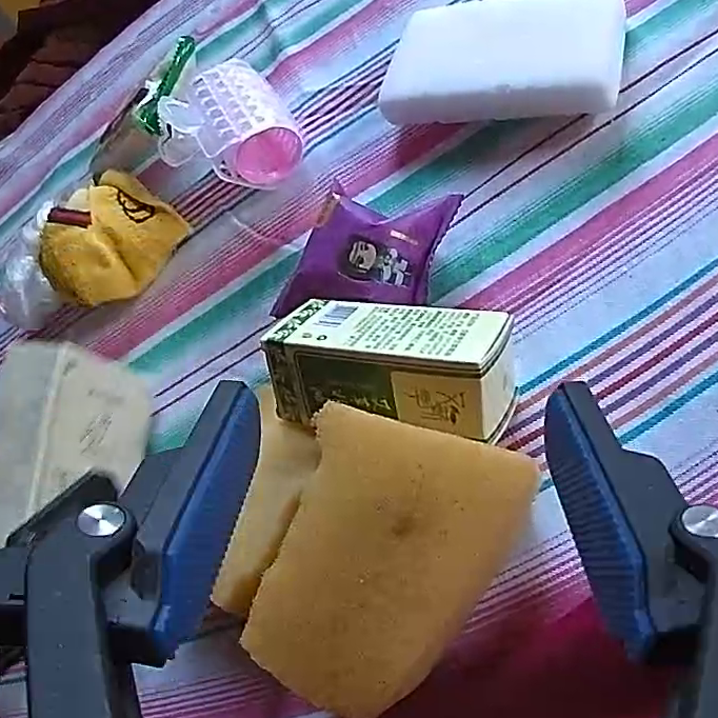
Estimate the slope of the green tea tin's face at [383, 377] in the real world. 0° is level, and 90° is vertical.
45 degrees.
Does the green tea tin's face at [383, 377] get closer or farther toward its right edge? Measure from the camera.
Closer.
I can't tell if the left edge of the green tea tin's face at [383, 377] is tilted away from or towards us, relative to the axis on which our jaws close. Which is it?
Away.
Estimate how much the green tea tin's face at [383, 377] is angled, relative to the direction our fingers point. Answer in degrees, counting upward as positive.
-4
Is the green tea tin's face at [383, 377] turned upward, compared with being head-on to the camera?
No.
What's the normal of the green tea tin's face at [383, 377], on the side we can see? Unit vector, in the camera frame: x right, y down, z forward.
(-0.45, 0.47, -0.76)
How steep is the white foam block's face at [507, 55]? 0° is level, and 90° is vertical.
2 degrees.
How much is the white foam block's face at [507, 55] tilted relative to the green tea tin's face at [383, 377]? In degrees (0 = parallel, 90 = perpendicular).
46 degrees.
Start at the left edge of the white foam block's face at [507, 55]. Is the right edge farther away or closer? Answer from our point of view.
Closer.
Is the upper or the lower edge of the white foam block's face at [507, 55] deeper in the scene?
Upper.
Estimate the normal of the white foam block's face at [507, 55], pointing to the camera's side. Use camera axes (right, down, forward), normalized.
(-0.51, -0.31, -0.80)
